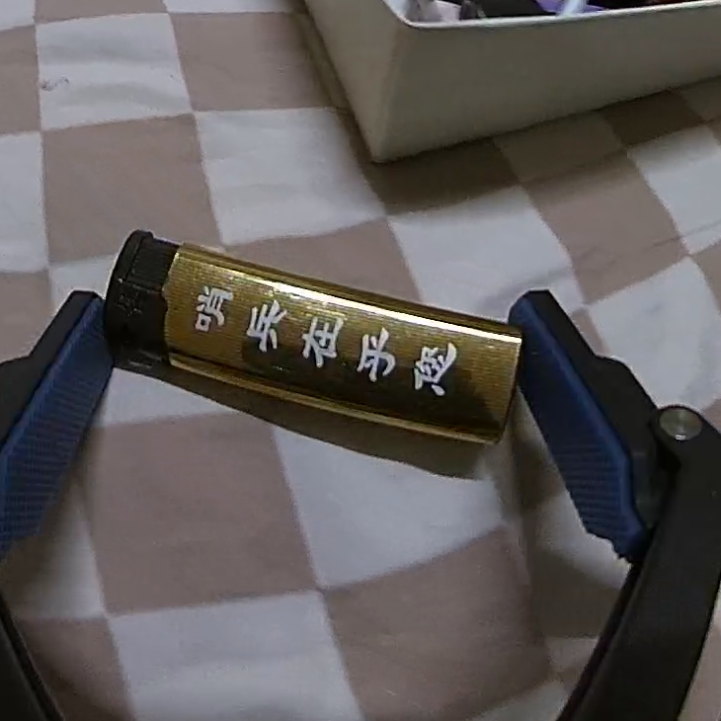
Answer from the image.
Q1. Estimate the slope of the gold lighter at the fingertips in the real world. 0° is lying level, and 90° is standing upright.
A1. 7°

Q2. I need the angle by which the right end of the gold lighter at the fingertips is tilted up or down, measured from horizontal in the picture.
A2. 15° down

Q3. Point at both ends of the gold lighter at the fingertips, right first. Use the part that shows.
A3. 513,392 and 109,282

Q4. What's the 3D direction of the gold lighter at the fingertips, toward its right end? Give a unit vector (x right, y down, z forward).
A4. x=0.97, y=0.25, z=-0.01

